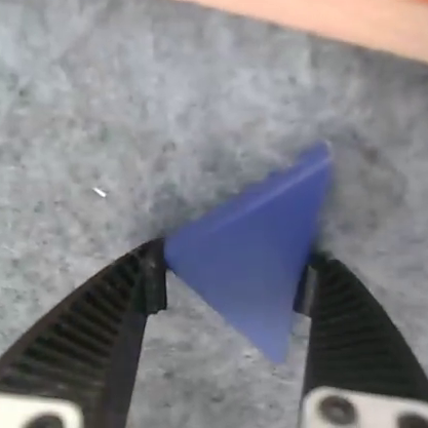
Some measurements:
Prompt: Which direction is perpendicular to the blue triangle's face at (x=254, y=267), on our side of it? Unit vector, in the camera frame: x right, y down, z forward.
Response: (-0.02, 0.56, -0.83)

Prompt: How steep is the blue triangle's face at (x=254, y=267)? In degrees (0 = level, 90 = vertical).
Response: 1 degree

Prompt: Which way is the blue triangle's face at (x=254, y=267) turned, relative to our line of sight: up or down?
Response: down

